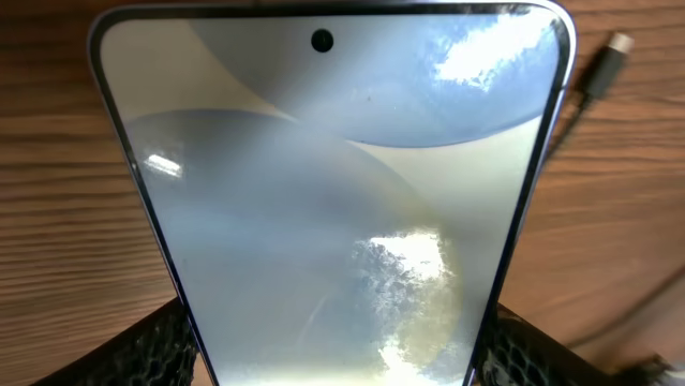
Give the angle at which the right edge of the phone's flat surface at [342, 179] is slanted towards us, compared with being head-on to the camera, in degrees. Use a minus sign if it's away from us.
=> 1
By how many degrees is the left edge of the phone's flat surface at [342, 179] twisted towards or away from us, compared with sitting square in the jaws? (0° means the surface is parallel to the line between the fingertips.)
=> 0°
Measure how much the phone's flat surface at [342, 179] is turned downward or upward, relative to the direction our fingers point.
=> 3° down
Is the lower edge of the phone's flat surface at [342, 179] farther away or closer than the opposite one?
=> Farther away
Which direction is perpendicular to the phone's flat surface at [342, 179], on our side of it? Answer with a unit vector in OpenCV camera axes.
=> x=-0.01, y=0.48, z=-0.87
